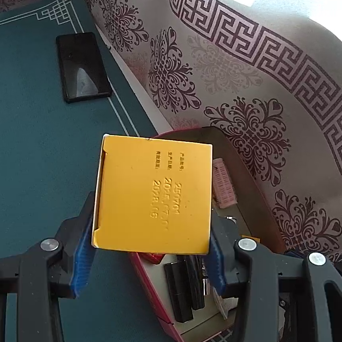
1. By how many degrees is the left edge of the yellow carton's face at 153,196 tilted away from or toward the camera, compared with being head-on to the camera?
4 degrees toward.
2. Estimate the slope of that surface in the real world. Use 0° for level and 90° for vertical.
17 degrees.
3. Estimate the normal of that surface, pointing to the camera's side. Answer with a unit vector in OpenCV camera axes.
x=0.14, y=-0.15, z=-0.98
